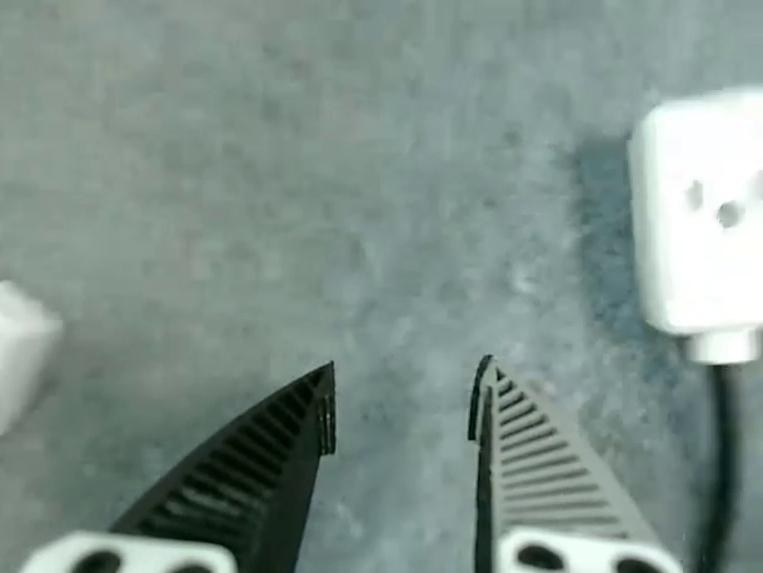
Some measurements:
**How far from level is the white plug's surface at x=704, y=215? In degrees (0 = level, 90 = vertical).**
2 degrees

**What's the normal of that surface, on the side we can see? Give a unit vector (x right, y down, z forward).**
[-0.24, 0.01, -0.97]

